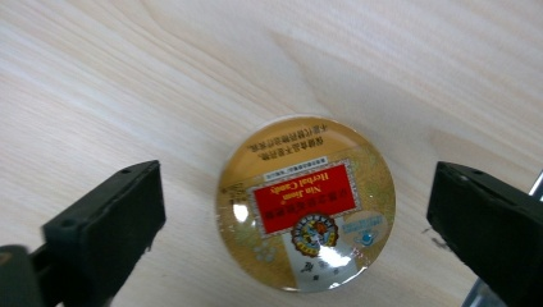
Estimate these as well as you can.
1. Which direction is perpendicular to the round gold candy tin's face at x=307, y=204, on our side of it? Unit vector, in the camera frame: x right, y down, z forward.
(0.04, 0.08, -1.00)
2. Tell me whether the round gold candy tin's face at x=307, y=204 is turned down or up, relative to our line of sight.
Down.
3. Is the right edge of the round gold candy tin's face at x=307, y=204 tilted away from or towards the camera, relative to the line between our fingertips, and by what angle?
2 deg away from the camera.
